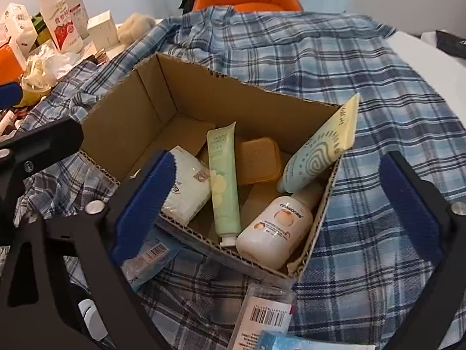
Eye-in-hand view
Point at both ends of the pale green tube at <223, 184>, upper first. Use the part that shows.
<220, 122> and <229, 246>
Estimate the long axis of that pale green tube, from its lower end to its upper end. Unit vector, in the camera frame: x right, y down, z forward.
[-0.07, -0.94, 0.34]
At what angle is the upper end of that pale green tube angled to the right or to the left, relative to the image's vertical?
4° left
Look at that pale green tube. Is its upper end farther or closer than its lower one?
farther
